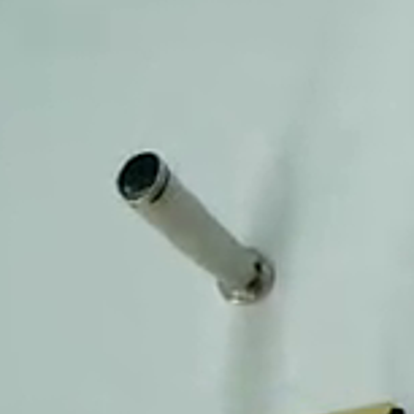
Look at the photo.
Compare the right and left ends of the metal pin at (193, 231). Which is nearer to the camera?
the left end
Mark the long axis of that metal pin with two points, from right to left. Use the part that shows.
(265, 295) and (125, 164)
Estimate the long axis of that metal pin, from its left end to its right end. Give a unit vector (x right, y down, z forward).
(0.44, 0.45, 0.78)
